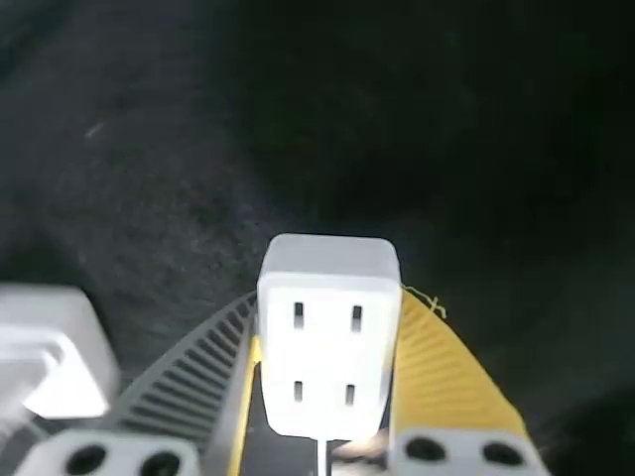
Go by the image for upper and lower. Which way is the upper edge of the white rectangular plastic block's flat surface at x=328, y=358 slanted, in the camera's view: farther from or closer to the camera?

Closer to the camera

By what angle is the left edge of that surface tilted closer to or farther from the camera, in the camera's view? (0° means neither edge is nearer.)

Farther from the camera by 3°

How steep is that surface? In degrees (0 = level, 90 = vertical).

17°

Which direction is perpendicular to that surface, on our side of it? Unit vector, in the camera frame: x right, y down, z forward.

[-0.05, 0.48, -0.87]

